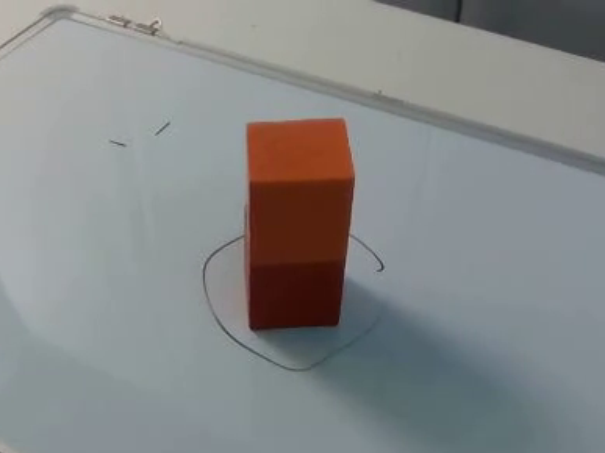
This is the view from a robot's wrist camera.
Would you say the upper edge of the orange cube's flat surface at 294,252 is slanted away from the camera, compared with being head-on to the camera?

no

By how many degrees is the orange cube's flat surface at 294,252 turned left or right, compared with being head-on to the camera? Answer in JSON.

{"direction": "right", "degrees": 5}

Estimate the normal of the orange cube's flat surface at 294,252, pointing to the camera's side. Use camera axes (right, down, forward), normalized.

(0.07, 0.65, -0.76)

